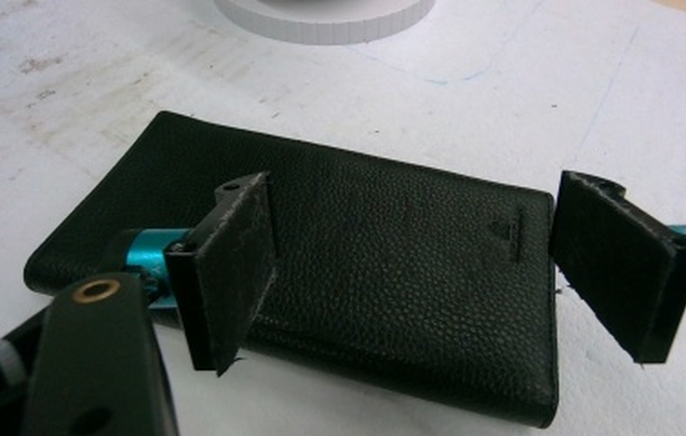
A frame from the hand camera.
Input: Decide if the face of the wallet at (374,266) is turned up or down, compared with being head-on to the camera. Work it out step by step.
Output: Normal (right, down, forward): [-0.04, -0.58, -0.81]
Result: up
